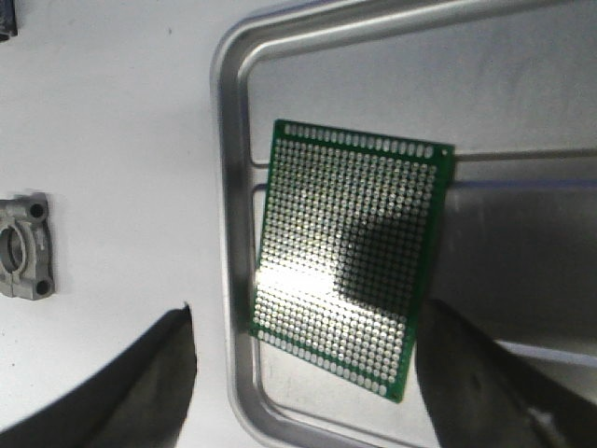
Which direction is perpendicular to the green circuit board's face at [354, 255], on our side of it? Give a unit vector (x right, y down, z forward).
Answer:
x=-0.54, y=0.12, z=-0.83
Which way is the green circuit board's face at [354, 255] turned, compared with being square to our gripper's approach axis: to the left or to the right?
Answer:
left
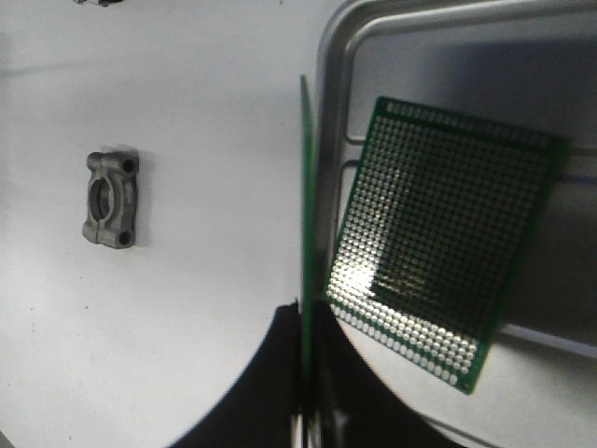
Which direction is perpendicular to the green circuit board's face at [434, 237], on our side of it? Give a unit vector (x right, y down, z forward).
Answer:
x=-0.64, y=0.06, z=-0.77
